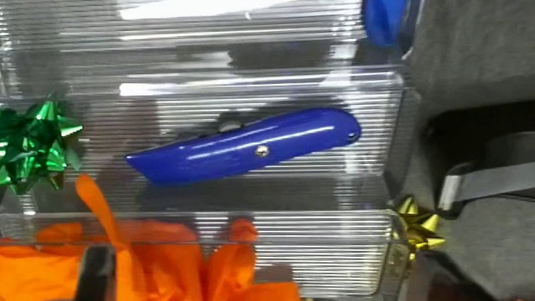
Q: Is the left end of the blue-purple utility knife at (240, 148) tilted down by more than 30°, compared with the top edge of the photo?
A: nope
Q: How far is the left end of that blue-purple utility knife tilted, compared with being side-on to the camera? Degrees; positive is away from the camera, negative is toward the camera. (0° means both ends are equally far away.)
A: 5
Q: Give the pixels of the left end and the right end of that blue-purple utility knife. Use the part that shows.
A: (129, 176) and (358, 117)
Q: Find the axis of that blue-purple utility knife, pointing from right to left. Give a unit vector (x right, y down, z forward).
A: (-0.97, 0.24, 0.04)
